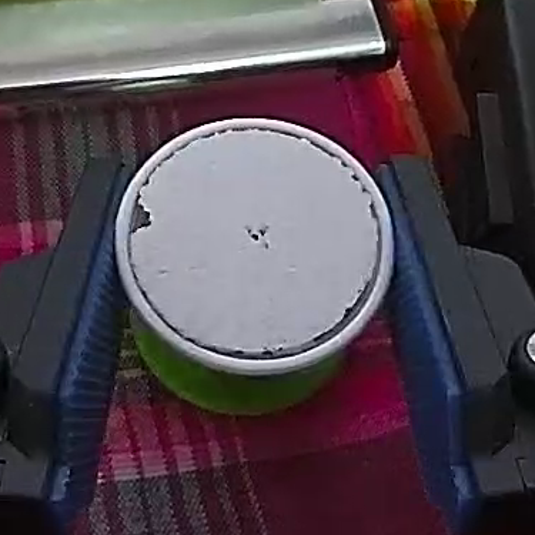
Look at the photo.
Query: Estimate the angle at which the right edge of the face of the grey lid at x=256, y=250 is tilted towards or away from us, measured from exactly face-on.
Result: 4° away from us
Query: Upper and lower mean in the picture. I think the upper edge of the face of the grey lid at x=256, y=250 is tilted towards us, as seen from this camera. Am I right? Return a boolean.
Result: False
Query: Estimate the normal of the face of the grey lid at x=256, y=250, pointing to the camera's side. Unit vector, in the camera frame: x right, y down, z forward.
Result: (0.08, -0.33, -0.94)
